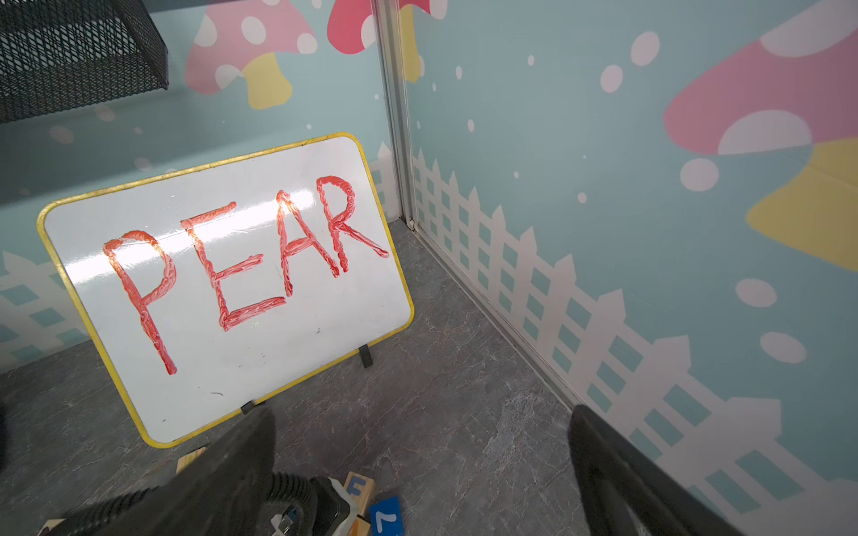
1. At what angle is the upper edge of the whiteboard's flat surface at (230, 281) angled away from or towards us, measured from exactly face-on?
5 degrees towards us
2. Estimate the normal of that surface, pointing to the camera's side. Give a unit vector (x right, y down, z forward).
[0.41, 0.06, -0.91]
